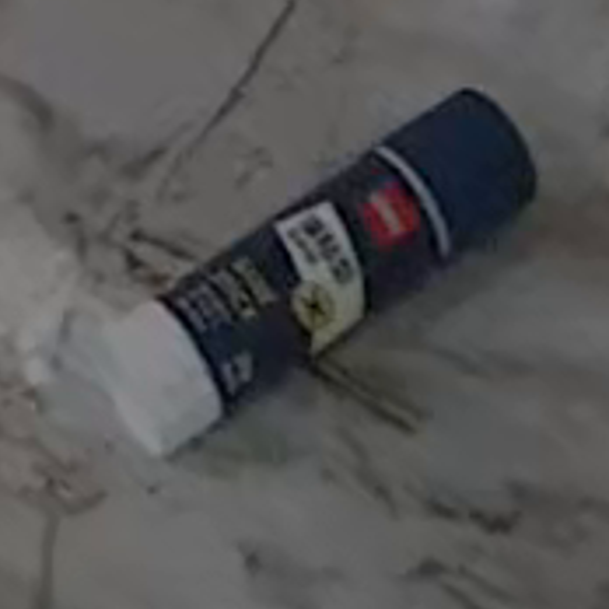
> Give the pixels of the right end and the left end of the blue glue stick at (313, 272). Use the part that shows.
(520, 135) and (108, 407)
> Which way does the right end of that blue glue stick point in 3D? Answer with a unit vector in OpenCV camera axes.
(0.81, -0.51, 0.30)
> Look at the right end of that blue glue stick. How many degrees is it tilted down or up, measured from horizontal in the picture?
33° up.
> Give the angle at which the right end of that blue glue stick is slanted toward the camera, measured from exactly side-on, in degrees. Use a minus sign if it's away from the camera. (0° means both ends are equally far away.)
-18
